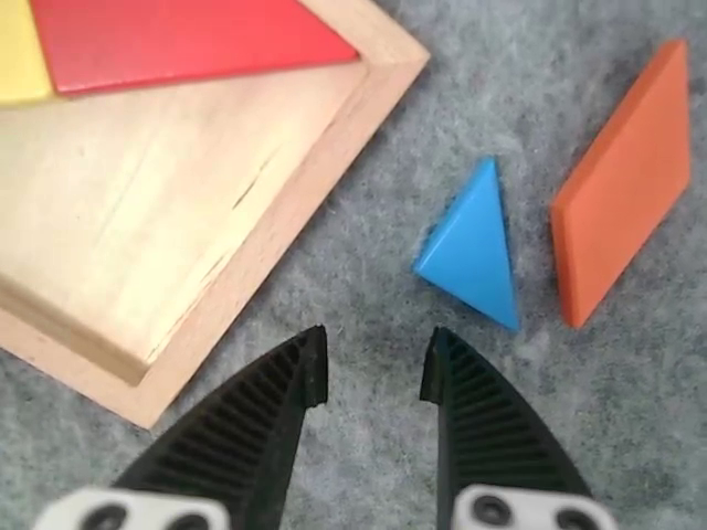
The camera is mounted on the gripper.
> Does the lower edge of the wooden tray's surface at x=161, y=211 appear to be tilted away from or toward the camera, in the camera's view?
away
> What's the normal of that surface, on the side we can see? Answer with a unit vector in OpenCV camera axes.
(0.05, 0.27, -0.96)
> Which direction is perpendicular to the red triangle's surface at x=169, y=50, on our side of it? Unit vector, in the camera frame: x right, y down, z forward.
(0.06, 0.28, -0.96)
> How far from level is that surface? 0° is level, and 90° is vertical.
1°
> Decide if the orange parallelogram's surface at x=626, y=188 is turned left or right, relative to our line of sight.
right
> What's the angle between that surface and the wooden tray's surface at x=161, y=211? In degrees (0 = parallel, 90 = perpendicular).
4°
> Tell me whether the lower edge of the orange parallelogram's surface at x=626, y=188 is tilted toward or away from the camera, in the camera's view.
away
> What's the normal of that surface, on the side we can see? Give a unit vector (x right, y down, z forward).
(0.11, 0.28, -0.95)
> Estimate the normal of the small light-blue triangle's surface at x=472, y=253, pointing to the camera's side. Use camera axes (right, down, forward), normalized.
(0.03, 0.28, -0.96)
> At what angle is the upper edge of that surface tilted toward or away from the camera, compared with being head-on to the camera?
toward by 15°
